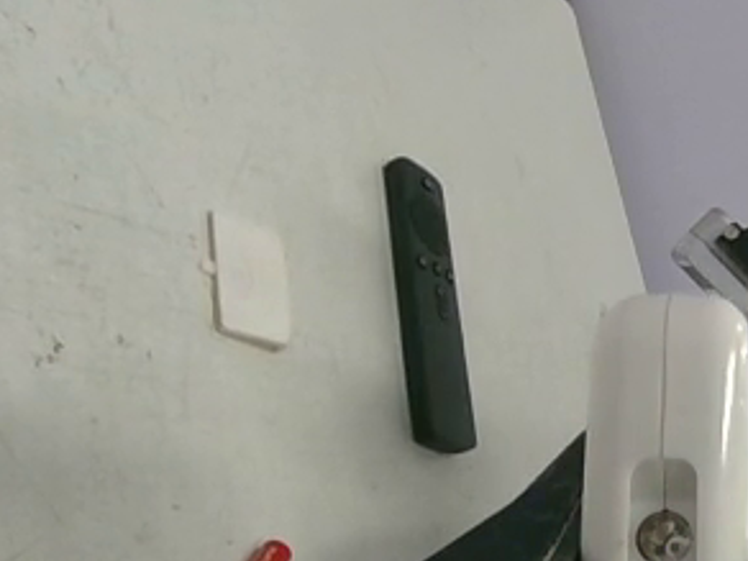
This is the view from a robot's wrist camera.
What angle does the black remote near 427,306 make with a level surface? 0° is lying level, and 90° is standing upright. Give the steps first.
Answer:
Ends: upper 409,156; lower 445,455
Axis, lower to upper (right, down, forward): [-0.08, -0.89, 0.44]
Up: [0.82, -0.32, -0.48]
Result: 1°
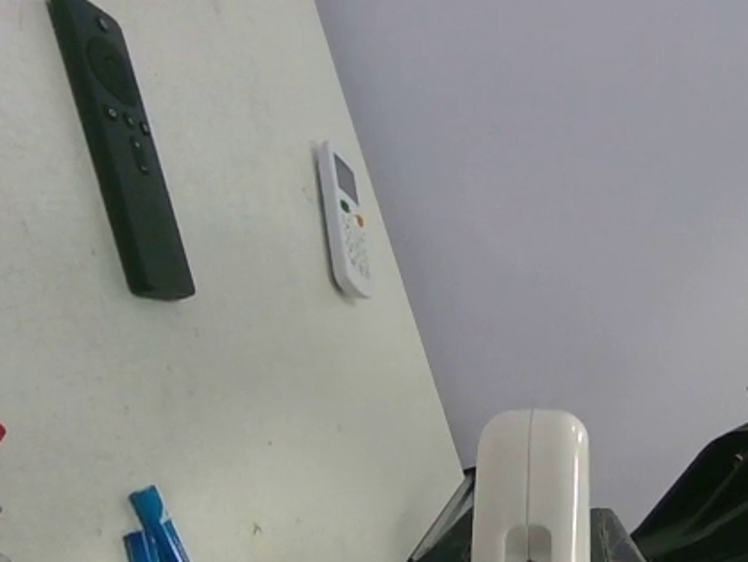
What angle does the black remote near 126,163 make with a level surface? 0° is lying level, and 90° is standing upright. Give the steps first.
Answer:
Ends: upper 76,0; lower 166,301
Axis, lower to upper (right, down, forward): [-0.23, -0.96, 0.18]
Up: [0.90, -0.28, -0.33]
Result: 0°
